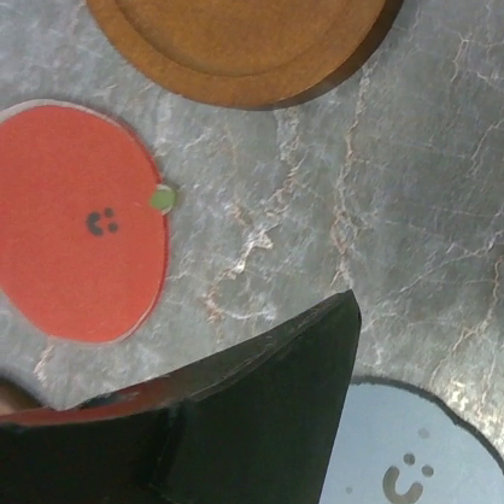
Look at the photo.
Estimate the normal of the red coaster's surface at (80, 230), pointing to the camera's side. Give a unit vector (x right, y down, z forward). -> (-0.55, 0.16, -0.82)
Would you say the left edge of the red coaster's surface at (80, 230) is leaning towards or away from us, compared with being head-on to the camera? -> Away from us
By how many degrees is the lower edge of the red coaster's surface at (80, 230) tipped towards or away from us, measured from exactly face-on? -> Away from us by 11 degrees
